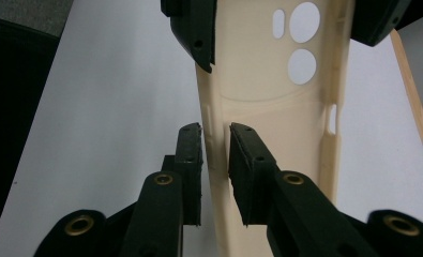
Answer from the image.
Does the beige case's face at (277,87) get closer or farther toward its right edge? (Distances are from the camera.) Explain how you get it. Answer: Normal (right, down, forward): x=0.37, y=0.23, z=-0.90
Result: Farther.
